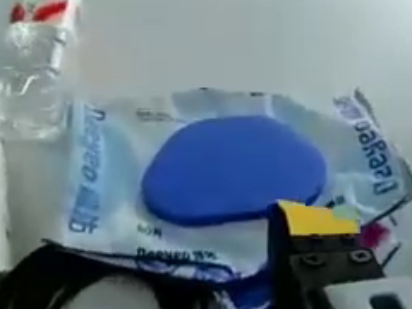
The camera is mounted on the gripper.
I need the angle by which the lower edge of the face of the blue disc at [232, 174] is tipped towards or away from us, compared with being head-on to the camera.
Towards us by 32 deg.

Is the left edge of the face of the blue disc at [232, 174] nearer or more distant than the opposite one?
Nearer.

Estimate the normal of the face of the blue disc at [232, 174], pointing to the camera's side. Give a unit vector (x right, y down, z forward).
[0.10, -0.57, -0.82]

